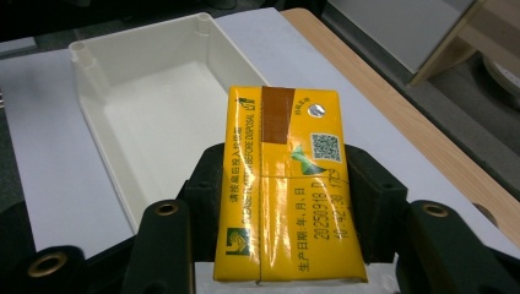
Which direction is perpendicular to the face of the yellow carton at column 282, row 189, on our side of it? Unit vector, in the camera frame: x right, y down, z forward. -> (0.03, -0.43, -0.90)
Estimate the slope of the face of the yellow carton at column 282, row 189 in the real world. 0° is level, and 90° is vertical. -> 10 deg
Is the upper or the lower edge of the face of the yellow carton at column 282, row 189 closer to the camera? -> The lower edge
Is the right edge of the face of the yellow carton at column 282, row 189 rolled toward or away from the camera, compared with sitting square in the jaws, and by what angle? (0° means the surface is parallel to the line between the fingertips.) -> 1 deg away from the camera
